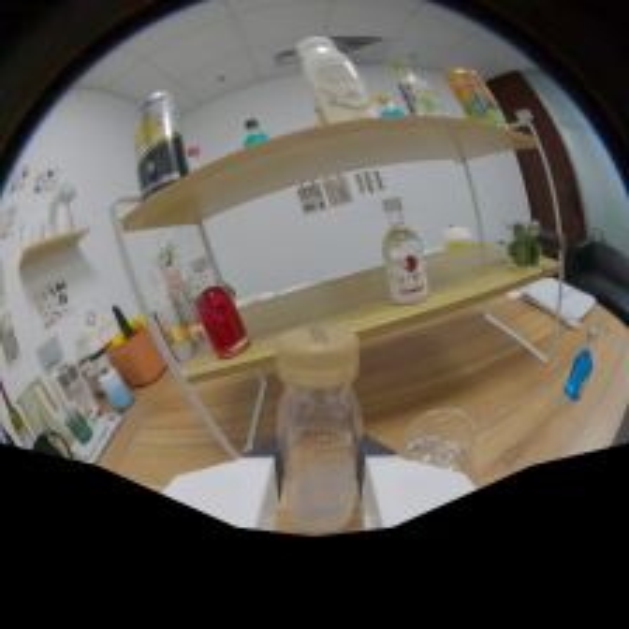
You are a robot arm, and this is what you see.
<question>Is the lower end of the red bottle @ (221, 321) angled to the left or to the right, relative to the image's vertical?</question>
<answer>To the right</answer>
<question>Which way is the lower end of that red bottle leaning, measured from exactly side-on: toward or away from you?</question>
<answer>Away from me</answer>
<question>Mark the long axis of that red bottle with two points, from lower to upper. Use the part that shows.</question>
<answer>(236, 354) and (208, 288)</answer>
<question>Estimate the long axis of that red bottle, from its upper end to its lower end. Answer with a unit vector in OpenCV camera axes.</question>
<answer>x=0.29, y=0.91, z=0.30</answer>
